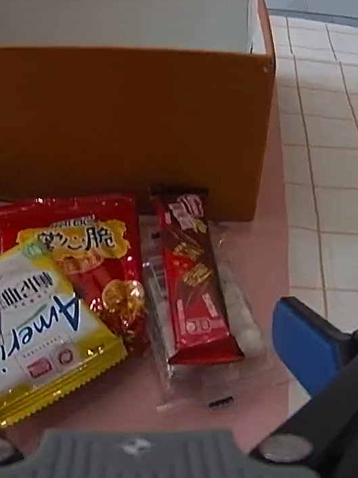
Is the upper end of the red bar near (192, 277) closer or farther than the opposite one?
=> farther
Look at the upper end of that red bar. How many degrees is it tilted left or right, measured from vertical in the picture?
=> 9 degrees left
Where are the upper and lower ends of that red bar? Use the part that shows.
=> (176, 187) and (206, 367)
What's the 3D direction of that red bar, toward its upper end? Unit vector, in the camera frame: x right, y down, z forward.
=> [-0.11, -0.71, 0.69]
